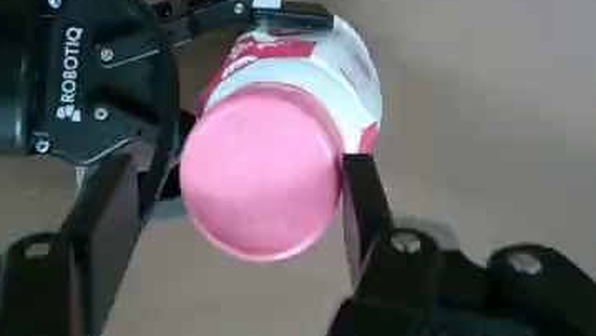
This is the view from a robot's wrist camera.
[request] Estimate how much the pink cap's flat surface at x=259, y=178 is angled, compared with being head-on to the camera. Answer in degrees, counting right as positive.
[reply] -8
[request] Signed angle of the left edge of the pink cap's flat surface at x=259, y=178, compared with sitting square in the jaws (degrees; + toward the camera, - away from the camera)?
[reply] -6
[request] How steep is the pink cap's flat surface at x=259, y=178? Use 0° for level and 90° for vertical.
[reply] 2 degrees
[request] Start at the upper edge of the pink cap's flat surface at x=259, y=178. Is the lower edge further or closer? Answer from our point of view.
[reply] Further
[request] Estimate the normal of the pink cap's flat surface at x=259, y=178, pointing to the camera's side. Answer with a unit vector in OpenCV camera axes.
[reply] (-0.07, 0.22, -0.97)
